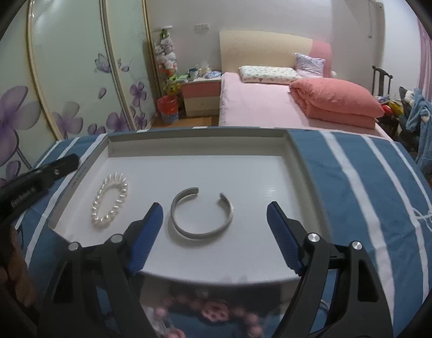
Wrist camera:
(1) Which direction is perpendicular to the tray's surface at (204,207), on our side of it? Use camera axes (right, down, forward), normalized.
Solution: [-0.07, -0.71, -0.70]
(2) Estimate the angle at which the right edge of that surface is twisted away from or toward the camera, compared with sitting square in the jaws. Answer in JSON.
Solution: {"direction": "toward", "degrees": 4}
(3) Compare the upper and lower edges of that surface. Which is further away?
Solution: The upper edge
